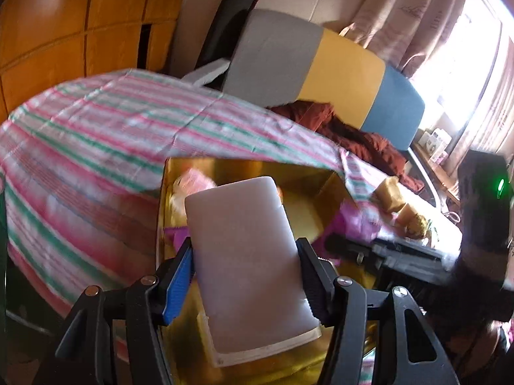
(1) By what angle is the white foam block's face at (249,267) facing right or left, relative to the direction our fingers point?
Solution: 3 degrees left
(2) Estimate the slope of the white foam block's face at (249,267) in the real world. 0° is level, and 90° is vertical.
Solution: 24 degrees
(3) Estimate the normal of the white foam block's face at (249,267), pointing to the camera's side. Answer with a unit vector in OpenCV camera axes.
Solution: (0.02, -0.42, -0.91)
